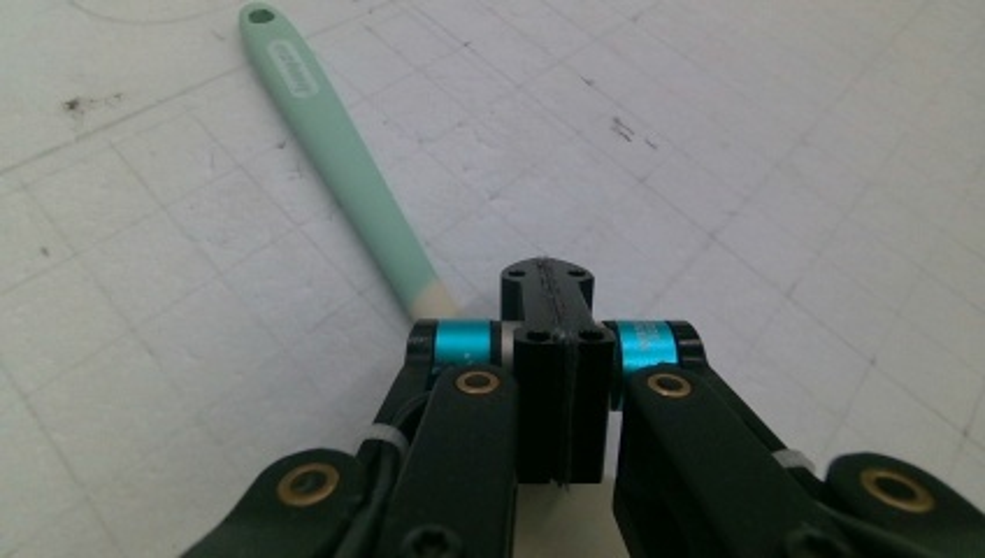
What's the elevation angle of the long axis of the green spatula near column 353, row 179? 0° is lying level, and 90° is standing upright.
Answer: 1°
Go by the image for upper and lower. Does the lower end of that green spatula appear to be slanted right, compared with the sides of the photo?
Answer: yes
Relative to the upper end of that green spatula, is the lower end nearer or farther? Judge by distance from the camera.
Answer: nearer
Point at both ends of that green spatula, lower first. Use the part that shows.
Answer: column 440, row 324 and column 248, row 4
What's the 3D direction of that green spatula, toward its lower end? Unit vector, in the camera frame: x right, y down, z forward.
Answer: x=0.52, y=0.78, z=-0.34
